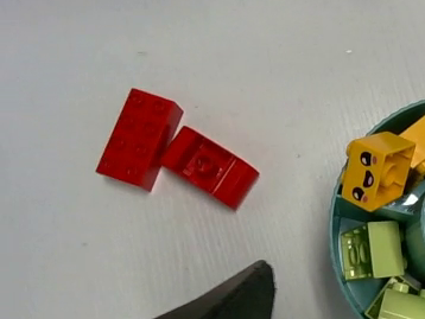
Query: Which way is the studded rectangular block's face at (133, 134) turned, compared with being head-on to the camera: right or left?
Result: Left
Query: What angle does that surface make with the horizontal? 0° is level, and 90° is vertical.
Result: 1°
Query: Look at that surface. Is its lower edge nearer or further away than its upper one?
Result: Nearer
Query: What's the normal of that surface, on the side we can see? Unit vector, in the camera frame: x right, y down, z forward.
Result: x=-0.25, y=-0.25, z=-0.94
